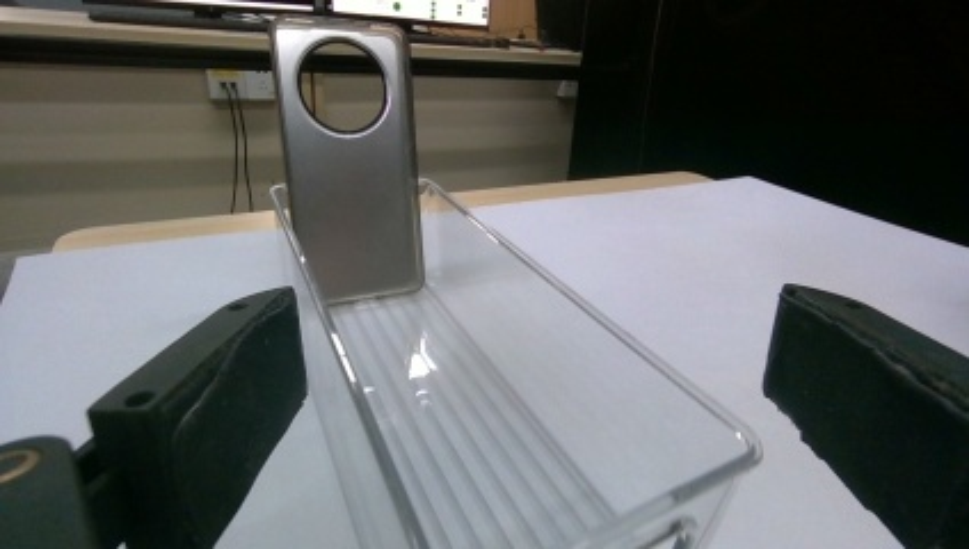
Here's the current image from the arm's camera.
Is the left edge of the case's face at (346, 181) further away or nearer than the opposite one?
Nearer
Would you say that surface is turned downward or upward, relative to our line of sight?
Downward
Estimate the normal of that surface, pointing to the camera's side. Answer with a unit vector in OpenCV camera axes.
(0.42, 0.31, -0.85)
